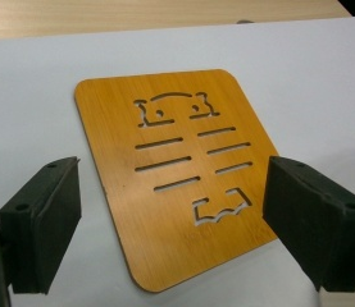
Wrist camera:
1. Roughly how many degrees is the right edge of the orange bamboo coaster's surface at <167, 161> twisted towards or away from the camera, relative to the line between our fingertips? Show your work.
Normal (right, down, forward): [0.38, -0.45, -0.81]
Line between the fingertips: [1.00, 0.00, 0.10]
Result: 18 degrees away.
